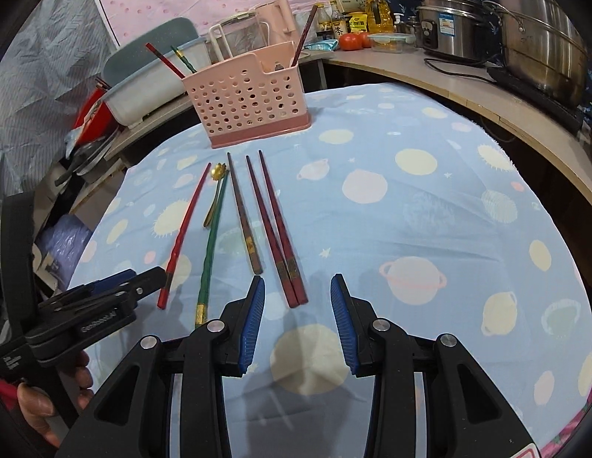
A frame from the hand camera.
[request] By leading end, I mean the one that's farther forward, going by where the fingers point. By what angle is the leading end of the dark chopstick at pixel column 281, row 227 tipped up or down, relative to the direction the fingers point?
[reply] 31 deg up.
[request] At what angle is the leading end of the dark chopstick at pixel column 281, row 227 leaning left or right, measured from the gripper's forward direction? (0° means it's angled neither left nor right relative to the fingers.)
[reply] 16 deg left.
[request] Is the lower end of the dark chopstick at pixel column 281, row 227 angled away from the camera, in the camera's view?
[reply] No.
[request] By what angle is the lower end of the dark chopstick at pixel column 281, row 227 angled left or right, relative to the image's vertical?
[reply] 16 deg right.
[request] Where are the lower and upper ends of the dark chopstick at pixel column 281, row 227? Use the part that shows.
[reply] column 303, row 304 and column 260, row 150
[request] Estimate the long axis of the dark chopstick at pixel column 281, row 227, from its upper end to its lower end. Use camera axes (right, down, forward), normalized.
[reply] [0.24, 0.70, -0.67]
